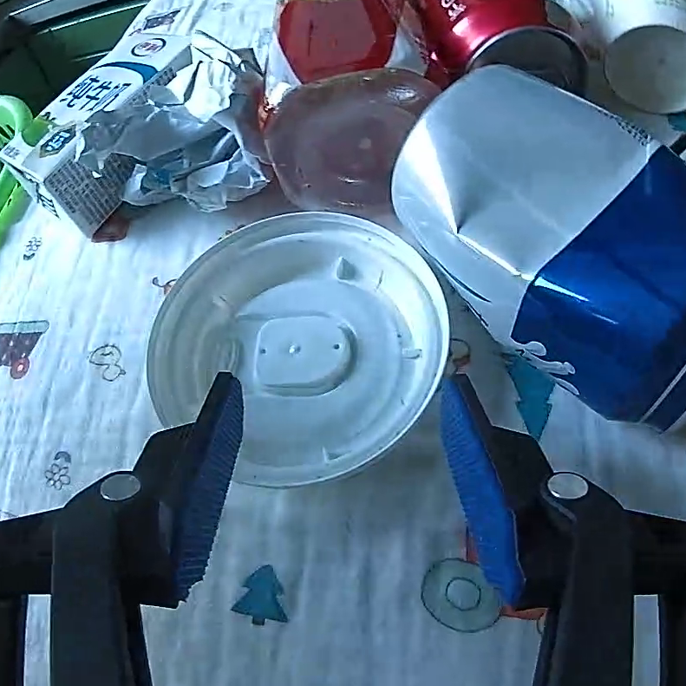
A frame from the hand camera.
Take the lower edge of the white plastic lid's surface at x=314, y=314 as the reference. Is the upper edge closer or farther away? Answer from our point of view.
Farther away

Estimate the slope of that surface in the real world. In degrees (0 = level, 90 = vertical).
3 deg

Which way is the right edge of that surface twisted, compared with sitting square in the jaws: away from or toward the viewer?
Toward

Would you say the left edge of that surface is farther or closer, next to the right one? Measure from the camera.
Farther

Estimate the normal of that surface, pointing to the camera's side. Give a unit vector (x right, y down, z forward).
[-0.18, -0.42, -0.89]

